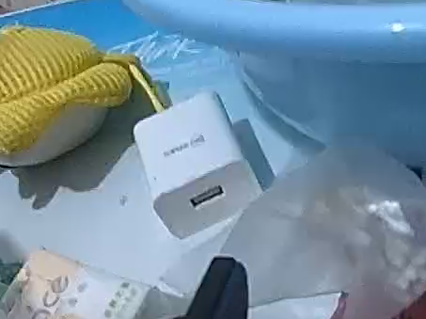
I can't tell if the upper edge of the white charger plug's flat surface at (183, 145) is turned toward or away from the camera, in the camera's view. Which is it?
away
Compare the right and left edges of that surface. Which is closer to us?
right
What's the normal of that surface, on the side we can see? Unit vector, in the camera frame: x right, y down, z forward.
x=-0.36, y=-0.64, z=-0.68
